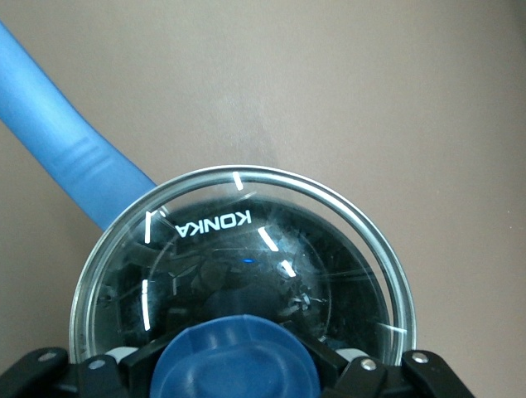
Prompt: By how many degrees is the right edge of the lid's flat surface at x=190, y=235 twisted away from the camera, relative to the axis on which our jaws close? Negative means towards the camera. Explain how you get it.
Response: Normal (right, down, forward): x=0.06, y=-0.09, z=-0.99
Line between the fingertips: x=1.00, y=-0.02, z=0.00
Result: 4

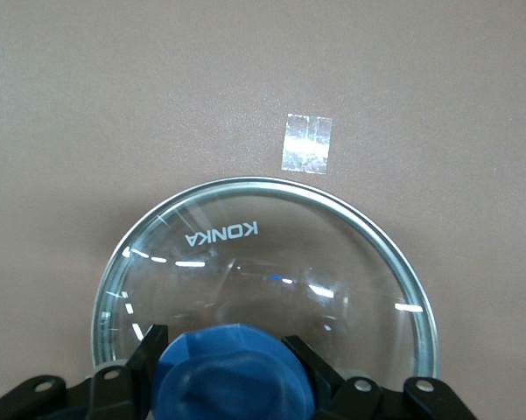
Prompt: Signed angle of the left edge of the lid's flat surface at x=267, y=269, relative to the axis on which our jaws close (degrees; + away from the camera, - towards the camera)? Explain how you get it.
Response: Normal (right, down, forward): x=0.05, y=0.12, z=-0.99
Line between the fingertips: x=1.00, y=-0.02, z=0.04
Result: 0

